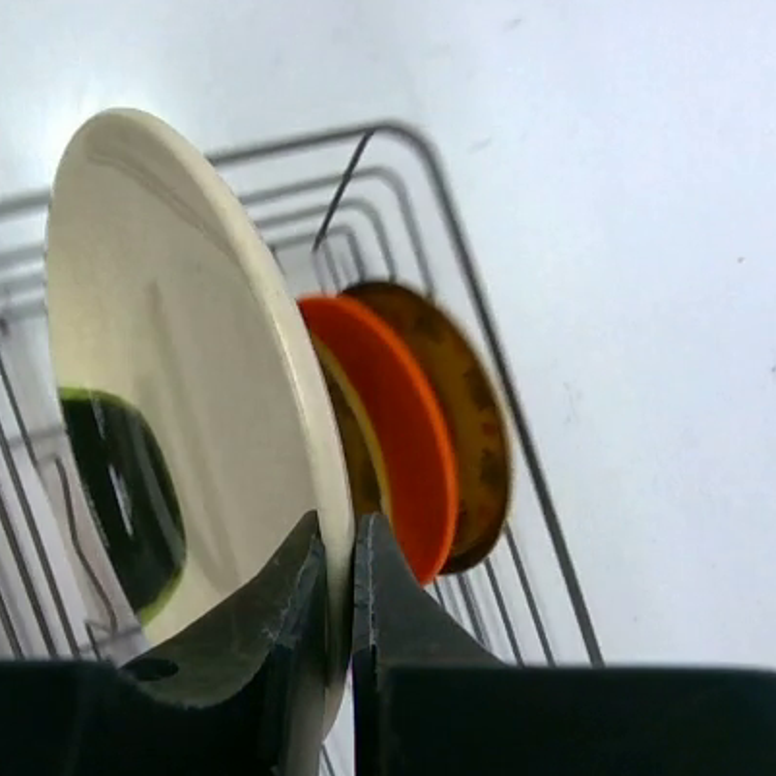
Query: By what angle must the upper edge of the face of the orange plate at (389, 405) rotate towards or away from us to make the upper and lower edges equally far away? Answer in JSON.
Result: {"turn": "away", "degrees": 12}
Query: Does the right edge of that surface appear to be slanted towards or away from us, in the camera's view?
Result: Towards
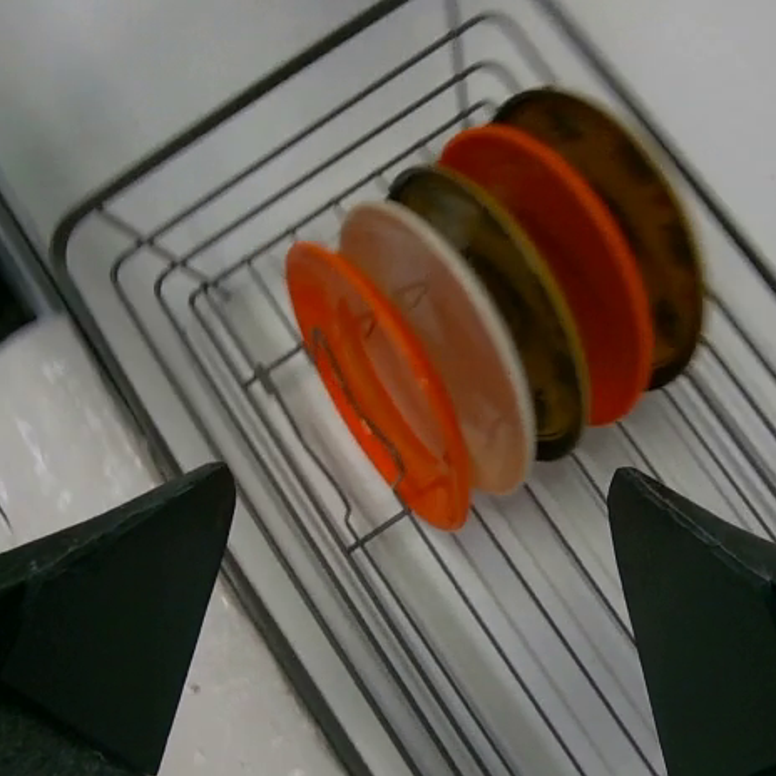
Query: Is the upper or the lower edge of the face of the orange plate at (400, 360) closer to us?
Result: Upper
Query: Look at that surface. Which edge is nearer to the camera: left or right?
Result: Right
